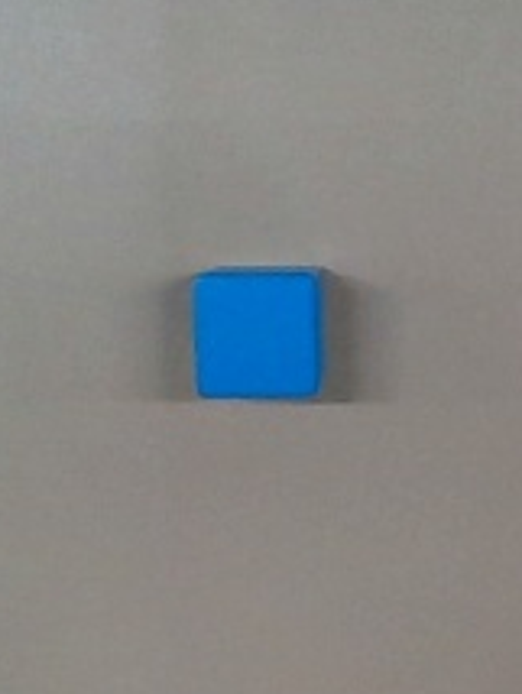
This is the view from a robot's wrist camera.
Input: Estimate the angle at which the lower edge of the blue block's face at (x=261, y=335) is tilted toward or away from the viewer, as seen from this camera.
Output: away from the viewer by 6 deg
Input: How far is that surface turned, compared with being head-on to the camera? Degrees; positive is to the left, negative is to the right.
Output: 7
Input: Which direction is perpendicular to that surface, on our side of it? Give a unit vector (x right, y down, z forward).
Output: [-0.13, 0.10, -0.99]
